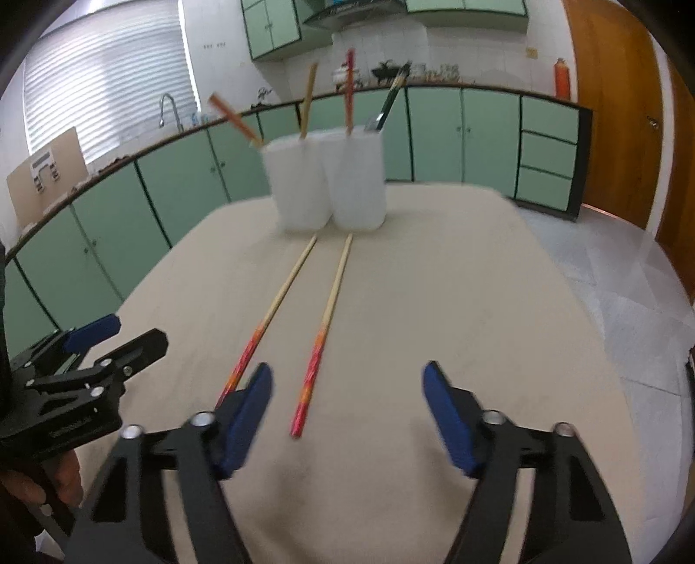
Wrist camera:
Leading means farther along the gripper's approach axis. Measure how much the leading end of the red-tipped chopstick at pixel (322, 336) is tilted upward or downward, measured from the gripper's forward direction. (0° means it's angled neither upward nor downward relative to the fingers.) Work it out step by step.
Ends: upper (351, 233); lower (294, 438)
Axis, lower to upper (right, down, forward): (0.15, -0.62, 0.77)
Fingers: (0.00, -0.21, 0.98)
Result: 27 degrees up
